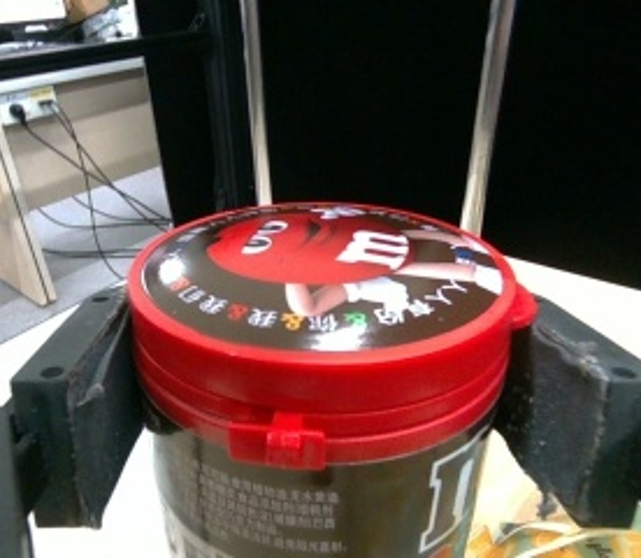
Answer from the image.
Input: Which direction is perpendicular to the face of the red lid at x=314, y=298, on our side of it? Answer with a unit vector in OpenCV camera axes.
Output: (0.03, -0.87, -0.49)
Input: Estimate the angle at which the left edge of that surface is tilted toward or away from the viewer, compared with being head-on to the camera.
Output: Toward by 3 degrees.
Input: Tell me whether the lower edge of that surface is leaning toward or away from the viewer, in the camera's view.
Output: Toward.
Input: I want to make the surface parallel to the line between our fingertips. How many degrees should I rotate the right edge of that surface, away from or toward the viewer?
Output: Turn it away from the viewer by 1 degree.
